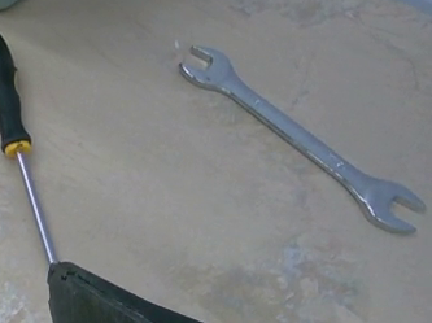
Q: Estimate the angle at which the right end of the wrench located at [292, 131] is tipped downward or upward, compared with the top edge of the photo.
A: 37 degrees down
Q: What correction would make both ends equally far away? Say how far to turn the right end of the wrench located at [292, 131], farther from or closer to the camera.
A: turn it 3 degrees farther from the camera
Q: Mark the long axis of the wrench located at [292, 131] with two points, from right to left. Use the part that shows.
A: [419, 227] and [187, 51]
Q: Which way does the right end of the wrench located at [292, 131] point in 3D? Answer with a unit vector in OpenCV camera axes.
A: [0.71, 0.69, -0.10]
